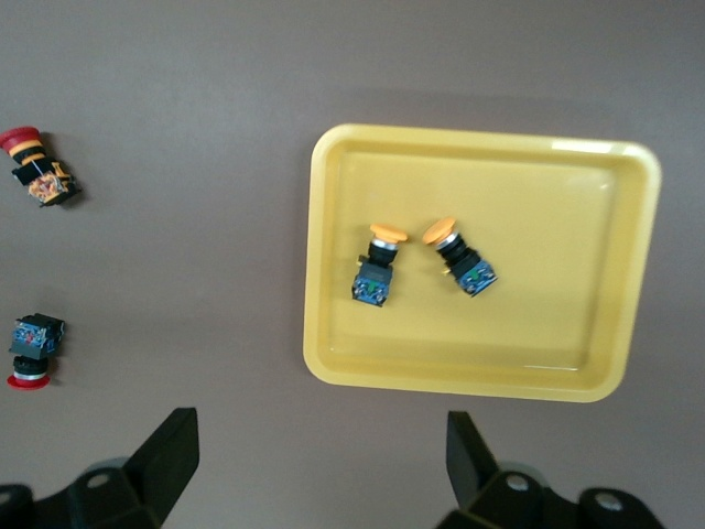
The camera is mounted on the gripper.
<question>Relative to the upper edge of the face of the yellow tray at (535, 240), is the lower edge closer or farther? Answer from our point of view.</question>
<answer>farther</answer>
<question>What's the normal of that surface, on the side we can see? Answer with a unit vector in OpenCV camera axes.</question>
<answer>(-0.05, 0.18, -0.98)</answer>
